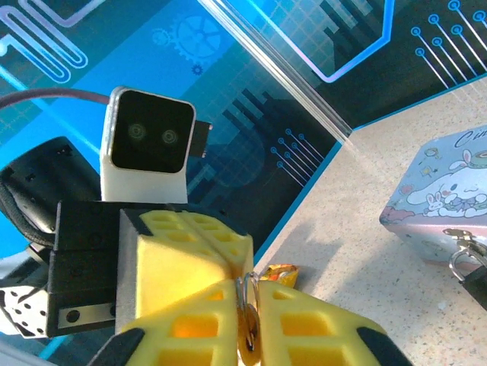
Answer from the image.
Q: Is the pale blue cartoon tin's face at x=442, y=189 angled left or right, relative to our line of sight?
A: Left
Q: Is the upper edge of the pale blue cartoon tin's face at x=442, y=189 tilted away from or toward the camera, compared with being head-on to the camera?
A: Away
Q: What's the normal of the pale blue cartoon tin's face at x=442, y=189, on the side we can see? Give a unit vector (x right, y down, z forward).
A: [-0.74, -0.65, -0.16]
